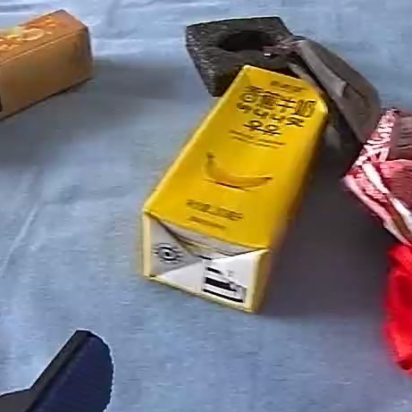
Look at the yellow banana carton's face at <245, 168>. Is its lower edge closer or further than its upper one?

Closer

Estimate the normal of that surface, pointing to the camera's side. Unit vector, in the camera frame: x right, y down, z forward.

(0.02, -0.74, -0.68)

